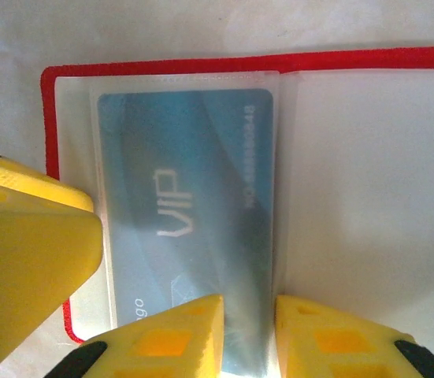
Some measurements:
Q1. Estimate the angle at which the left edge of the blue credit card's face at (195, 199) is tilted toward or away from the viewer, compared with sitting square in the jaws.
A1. 17° away

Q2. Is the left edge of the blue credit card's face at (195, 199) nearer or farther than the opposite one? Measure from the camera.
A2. Farther

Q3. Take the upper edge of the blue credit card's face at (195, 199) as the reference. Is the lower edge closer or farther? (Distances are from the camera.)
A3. Farther

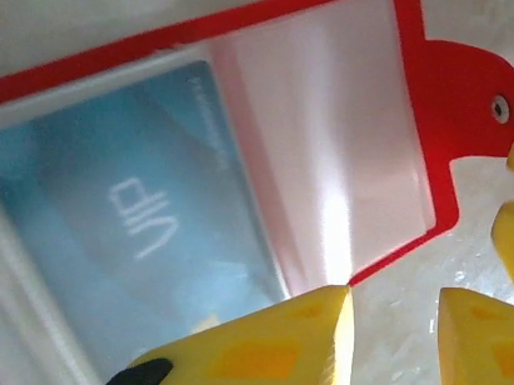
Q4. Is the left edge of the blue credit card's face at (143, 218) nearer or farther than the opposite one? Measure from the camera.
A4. Nearer

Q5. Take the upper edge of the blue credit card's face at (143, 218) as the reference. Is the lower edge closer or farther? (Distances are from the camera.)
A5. Farther

